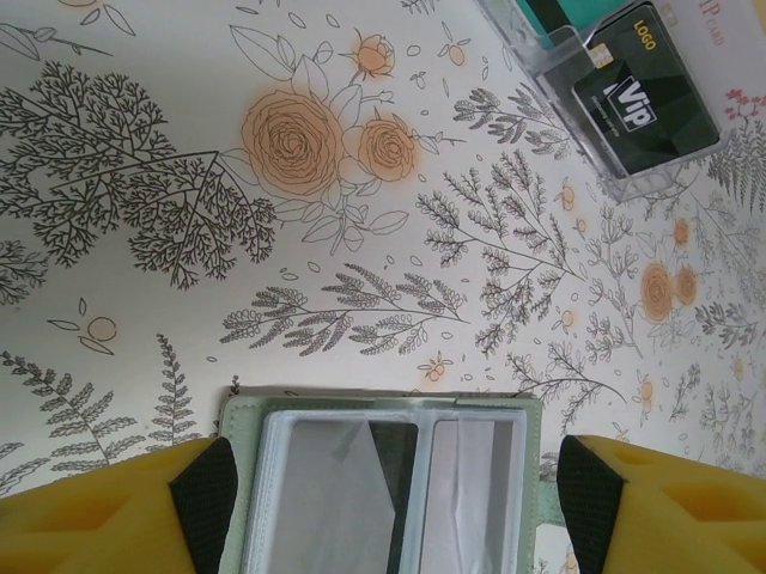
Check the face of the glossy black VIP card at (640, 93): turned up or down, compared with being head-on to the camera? Down.
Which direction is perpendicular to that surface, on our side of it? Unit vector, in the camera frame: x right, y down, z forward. [-0.33, 0.73, -0.61]
